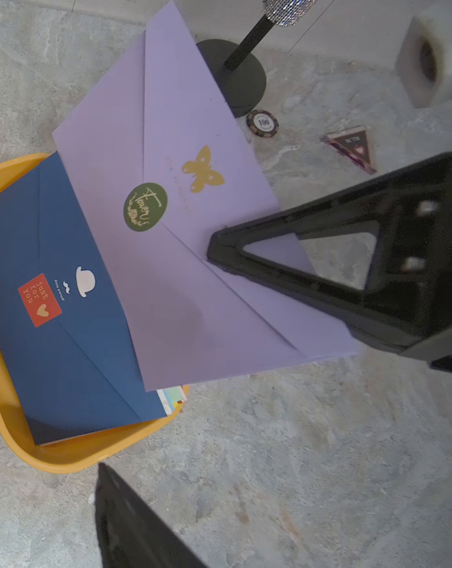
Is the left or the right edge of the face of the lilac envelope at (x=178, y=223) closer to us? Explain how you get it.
Normal (right, down, forward): [-0.19, 0.09, -0.98]
Result: right
